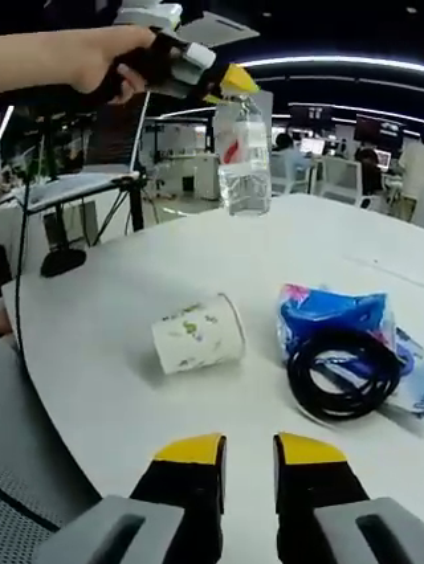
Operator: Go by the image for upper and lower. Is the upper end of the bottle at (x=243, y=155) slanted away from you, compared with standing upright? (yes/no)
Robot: Yes
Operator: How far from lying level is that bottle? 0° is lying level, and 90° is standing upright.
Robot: 77°
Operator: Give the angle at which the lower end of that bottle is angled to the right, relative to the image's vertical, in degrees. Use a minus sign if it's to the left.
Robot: 7
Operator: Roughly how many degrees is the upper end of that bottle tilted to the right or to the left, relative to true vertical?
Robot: To the left by 9°
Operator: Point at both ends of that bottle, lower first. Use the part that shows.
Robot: (x=251, y=216) and (x=236, y=95)
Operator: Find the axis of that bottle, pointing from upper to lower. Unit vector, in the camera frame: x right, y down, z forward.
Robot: (0.15, 0.94, 0.30)
